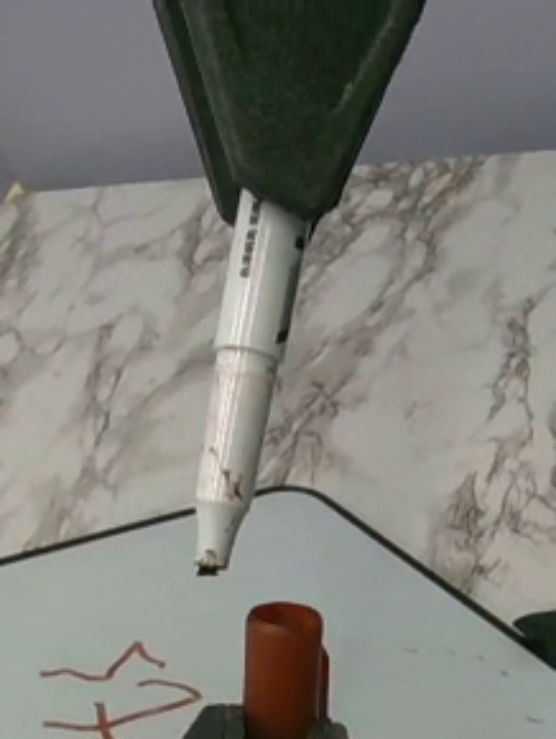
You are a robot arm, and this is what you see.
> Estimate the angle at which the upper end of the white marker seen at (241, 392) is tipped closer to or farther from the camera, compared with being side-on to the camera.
Farther from the camera by 7°.
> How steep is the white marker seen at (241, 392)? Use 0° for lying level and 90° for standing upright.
33°.
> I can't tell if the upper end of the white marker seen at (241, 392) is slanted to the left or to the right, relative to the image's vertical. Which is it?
To the right.
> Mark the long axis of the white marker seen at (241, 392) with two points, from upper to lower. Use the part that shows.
(273, 197) and (212, 574)
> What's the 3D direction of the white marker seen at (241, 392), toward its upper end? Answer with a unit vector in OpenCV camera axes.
(0.17, -0.98, 0.14)
